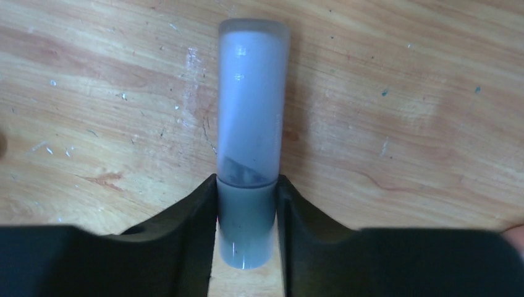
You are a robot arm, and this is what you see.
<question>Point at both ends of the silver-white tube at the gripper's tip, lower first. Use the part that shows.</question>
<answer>(248, 268) and (250, 18)</answer>
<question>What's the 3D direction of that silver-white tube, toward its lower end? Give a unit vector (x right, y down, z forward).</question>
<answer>x=-0.02, y=0.96, z=0.26</answer>
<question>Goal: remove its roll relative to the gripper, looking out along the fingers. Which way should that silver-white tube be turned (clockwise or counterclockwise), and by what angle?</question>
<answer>turn it counterclockwise by 1 deg</answer>
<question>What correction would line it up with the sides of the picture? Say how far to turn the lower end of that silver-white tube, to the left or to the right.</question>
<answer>0 deg</answer>
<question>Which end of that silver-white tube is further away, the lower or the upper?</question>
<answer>the lower end</answer>
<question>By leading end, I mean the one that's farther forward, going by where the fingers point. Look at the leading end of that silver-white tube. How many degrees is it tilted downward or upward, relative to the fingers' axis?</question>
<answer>upward by 55 deg</answer>
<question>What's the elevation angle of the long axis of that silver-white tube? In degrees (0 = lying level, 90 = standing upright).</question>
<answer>1 deg</answer>
